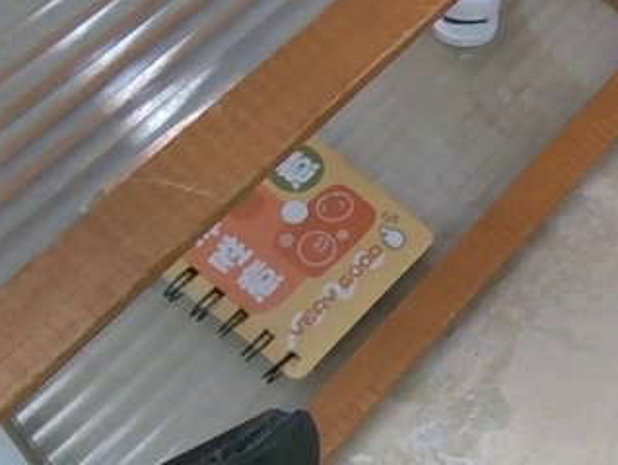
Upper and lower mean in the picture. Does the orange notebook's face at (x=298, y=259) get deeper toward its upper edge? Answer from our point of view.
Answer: yes
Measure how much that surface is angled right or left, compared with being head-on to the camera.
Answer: 7° left
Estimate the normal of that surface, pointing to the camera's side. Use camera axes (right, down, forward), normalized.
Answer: (-0.10, -0.38, -0.92)
